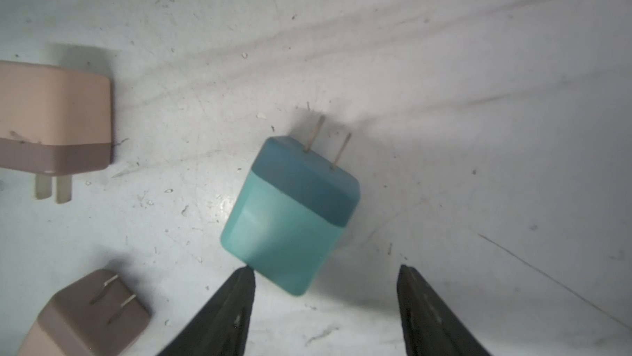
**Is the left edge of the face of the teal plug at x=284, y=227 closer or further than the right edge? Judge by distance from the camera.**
Further

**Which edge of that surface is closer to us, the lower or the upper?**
The upper edge

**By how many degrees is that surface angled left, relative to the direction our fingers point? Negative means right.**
3

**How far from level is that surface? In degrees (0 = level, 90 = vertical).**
5 degrees

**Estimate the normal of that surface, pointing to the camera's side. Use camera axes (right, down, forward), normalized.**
[-0.10, 0.20, -0.97]

